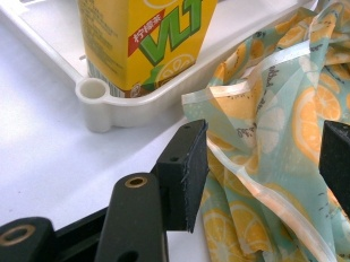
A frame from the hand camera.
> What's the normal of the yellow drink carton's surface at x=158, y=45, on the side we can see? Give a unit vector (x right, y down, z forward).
(0.65, 0.70, -0.28)
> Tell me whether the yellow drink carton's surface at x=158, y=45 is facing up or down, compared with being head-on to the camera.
down
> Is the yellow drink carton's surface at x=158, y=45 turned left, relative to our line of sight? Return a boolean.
false
